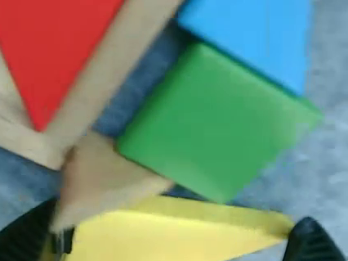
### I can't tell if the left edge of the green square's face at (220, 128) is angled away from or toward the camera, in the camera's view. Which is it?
toward

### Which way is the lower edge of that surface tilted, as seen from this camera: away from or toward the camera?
away

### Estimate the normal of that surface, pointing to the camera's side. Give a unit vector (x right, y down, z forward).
(0.10, 0.57, -0.81)

